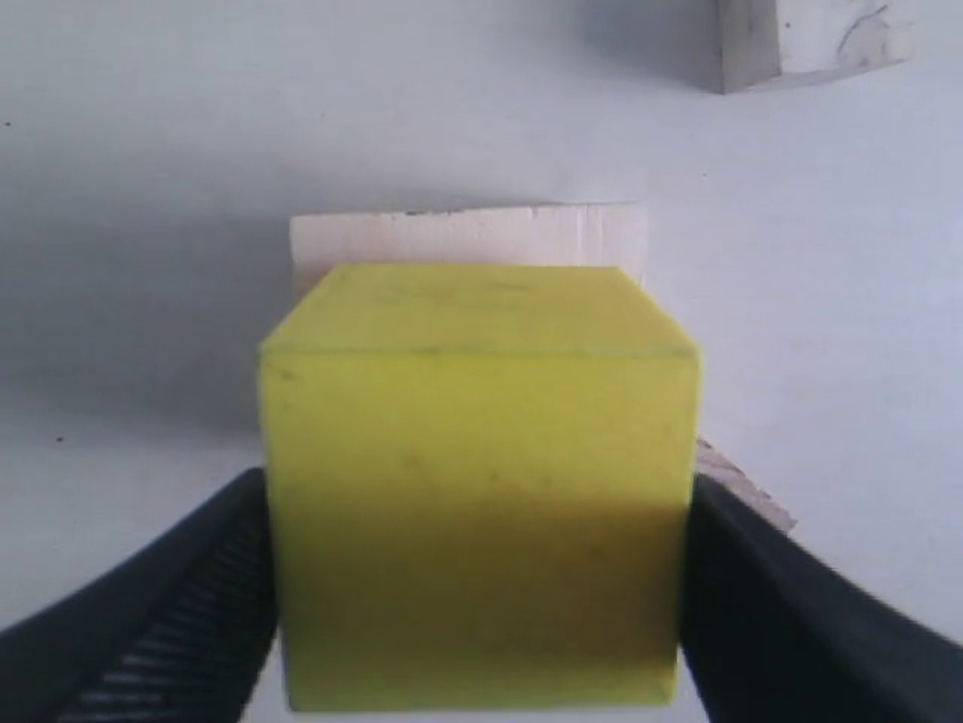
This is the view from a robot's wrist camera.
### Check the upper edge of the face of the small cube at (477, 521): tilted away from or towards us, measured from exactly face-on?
Towards.

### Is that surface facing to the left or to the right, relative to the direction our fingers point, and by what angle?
3° right.

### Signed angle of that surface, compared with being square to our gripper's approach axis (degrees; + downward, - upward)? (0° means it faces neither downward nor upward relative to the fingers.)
-6

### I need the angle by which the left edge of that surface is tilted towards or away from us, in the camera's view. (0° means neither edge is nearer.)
3° towards.

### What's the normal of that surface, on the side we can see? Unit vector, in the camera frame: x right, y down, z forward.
x=0.05, y=0.30, z=-0.95

